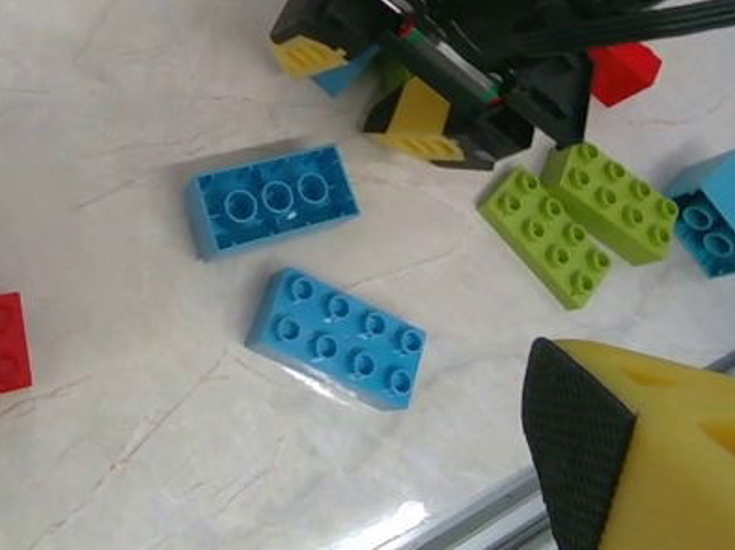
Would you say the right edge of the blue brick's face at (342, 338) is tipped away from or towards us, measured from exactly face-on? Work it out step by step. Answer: Normal (right, down, forward): x=0.43, y=-0.17, z=-0.89
Result: away from us
